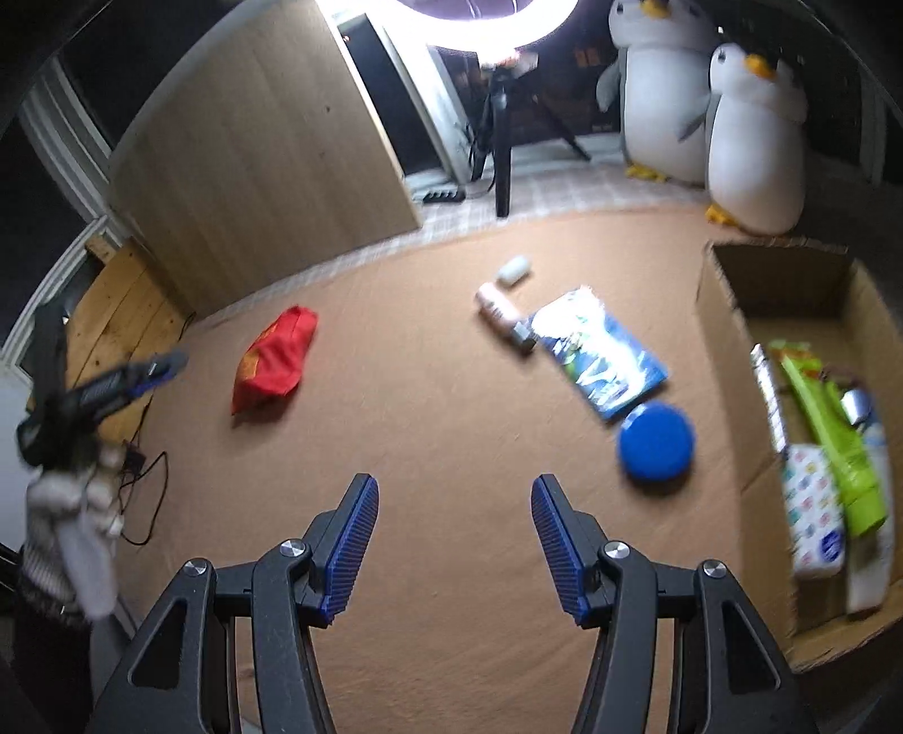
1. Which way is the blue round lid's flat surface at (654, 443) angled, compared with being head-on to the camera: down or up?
Up.
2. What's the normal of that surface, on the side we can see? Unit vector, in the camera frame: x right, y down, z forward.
(-0.37, -0.56, -0.74)
